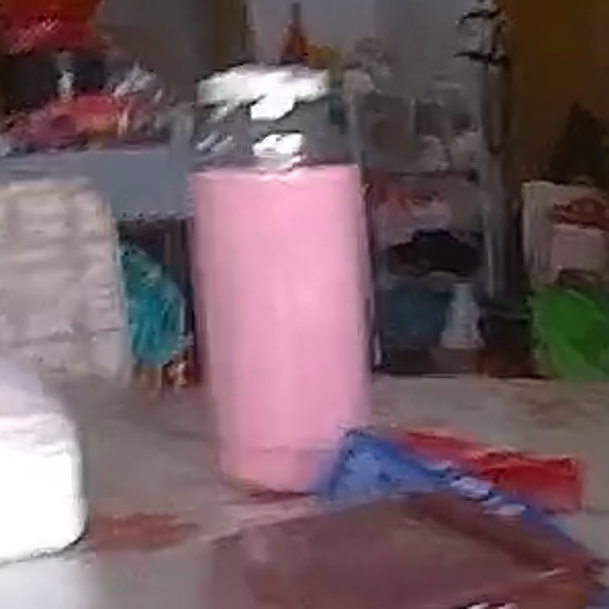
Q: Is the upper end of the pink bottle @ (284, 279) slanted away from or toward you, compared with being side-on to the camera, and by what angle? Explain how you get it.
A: Ends: upper (272, 68); lower (290, 493)
Axis, lower to upper (right, down, forward): (0.00, -1.00, -0.10)
Result: 5° toward
